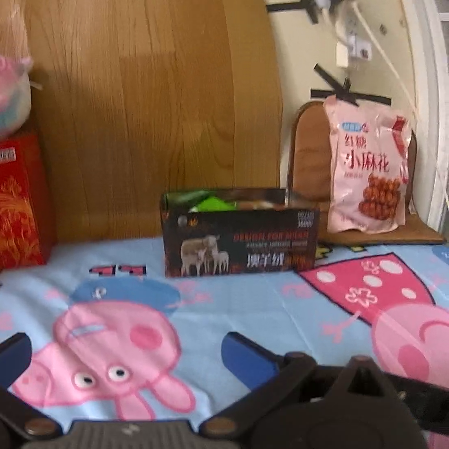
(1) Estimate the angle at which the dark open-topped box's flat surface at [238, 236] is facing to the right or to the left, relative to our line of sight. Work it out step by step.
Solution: Normal (right, down, forward): (0.18, 0.30, -0.94)
Result: Right by 14°
